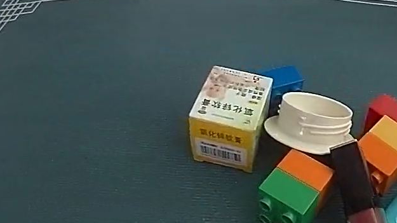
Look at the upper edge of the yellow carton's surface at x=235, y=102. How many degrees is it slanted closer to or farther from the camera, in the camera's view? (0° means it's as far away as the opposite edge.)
farther by 44°
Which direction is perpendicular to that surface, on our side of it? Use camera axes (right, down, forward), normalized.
x=-0.05, y=-0.67, z=-0.74
